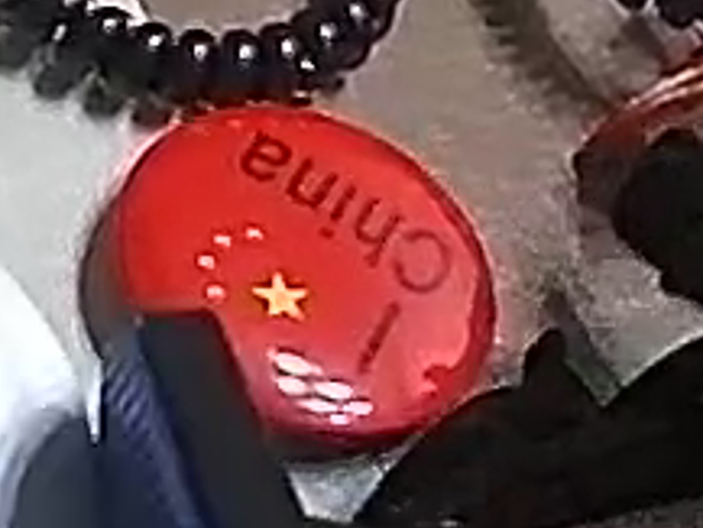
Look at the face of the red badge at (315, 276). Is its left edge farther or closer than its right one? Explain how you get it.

Normal (right, down, forward): (0.28, -0.56, -0.78)
Result: Closer.

